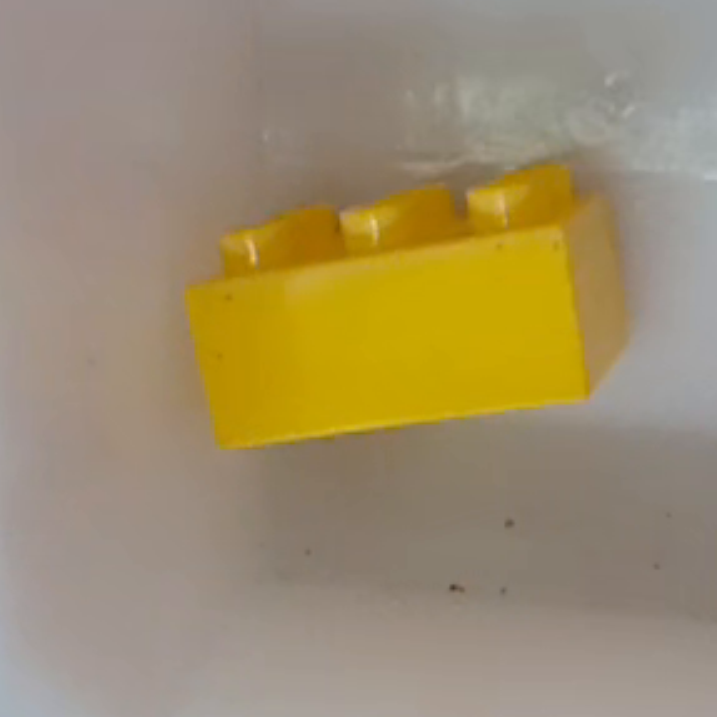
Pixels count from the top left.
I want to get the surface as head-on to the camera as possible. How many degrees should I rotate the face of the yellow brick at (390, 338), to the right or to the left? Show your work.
Normal (right, down, forward): x=-0.30, y=0.19, z=-0.94
Result: Turn it 16 degrees right.
